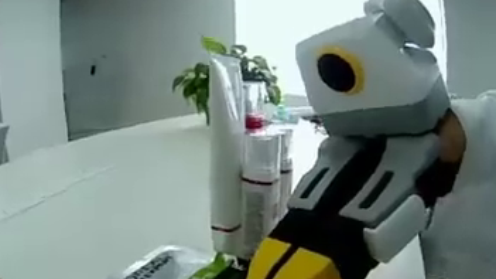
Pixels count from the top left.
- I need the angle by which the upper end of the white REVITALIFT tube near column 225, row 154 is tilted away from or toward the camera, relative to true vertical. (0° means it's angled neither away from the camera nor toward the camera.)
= 0°
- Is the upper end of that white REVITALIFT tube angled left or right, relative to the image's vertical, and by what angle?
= left by 2°
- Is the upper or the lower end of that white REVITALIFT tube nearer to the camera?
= upper
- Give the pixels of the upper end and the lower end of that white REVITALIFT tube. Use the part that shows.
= column 221, row 55 and column 227, row 254
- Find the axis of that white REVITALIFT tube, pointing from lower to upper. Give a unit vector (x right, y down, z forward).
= (0.00, -0.98, -0.19)
